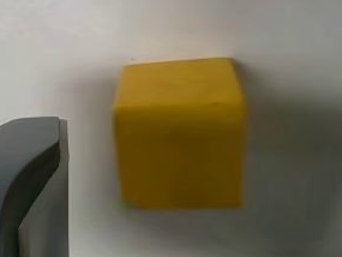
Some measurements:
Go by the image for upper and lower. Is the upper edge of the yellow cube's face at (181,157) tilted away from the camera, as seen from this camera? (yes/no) No.
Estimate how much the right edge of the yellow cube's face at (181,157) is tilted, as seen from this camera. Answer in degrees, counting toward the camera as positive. -2
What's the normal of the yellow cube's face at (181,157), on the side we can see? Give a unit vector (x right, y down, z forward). (0.02, 0.45, -0.89)
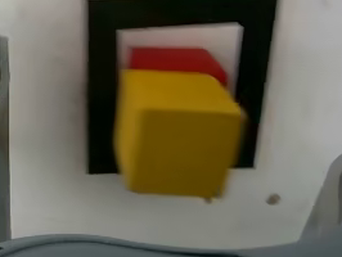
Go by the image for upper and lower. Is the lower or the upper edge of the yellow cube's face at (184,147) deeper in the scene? Lower.
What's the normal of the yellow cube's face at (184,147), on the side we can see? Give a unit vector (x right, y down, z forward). (0.23, 0.50, -0.84)
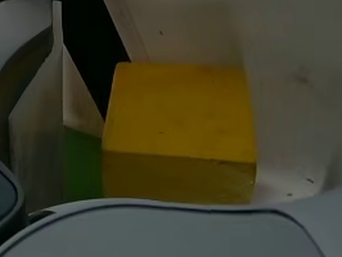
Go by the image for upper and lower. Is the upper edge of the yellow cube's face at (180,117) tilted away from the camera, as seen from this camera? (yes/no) Yes.
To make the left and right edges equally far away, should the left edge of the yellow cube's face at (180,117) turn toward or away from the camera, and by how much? Turn it away from the camera by 6°.
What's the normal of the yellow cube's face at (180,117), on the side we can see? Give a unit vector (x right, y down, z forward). (0.07, -0.70, -0.71)
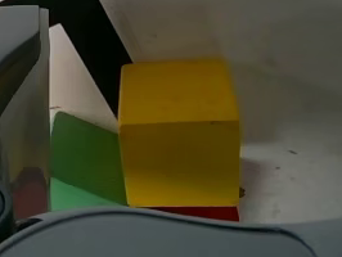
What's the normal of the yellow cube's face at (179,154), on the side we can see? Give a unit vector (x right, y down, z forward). (0.05, 0.51, -0.86)
